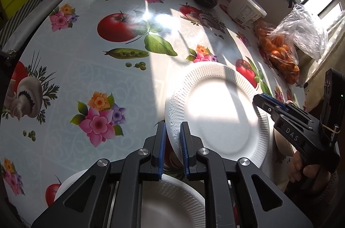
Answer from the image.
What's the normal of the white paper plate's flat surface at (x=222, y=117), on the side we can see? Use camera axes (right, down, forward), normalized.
x=0.30, y=-0.23, z=-0.93
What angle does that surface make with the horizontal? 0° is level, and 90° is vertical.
3°
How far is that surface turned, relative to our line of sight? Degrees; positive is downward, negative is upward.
-16
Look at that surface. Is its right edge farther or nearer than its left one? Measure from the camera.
farther
